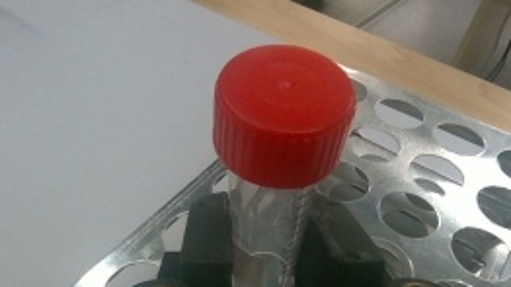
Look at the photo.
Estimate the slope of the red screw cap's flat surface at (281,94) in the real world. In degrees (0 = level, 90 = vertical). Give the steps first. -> Normal (right, down, forward): x=0.05, y=-0.67, z=-0.74
Up: x=0.10, y=-0.74, z=-0.66
Result: 7°
